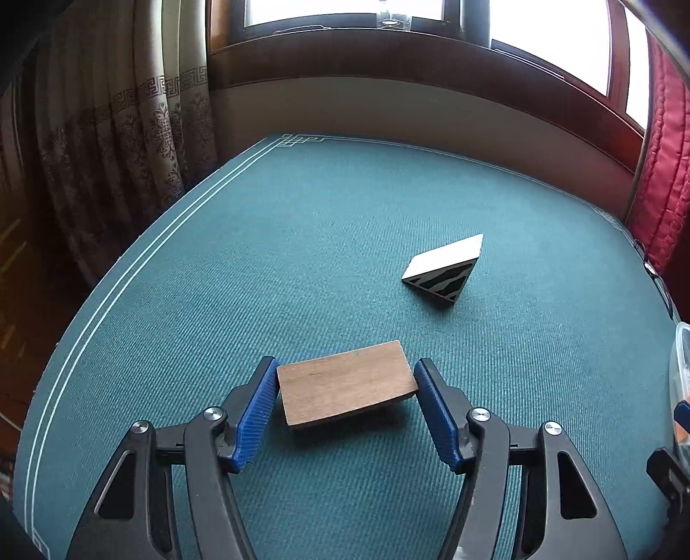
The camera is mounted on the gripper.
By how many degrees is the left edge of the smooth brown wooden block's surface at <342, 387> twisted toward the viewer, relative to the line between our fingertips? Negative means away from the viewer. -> 4
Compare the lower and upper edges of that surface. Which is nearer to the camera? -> the lower edge
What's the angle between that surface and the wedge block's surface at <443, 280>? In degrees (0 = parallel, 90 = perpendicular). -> 87 degrees
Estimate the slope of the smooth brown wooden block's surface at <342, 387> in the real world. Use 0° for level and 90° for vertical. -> 3 degrees
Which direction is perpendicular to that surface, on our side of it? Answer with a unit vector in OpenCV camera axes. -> [0.08, -0.67, -0.74]
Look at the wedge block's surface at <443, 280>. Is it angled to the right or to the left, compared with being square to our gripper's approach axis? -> to the left
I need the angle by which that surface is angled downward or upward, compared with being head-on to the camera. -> 36 degrees downward
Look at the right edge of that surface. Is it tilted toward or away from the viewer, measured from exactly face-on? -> toward the viewer
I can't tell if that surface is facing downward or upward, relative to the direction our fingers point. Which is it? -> downward
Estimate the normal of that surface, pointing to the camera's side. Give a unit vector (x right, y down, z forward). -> [-0.51, 0.57, -0.65]
